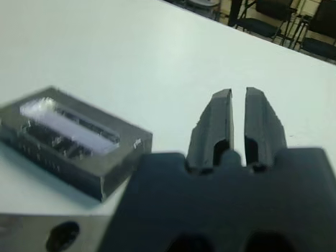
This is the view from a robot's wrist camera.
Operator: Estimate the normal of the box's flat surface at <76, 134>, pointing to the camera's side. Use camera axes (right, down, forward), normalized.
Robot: x=0.06, y=-0.75, z=-0.66
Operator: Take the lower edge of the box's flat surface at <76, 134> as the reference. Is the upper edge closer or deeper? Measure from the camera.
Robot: Deeper
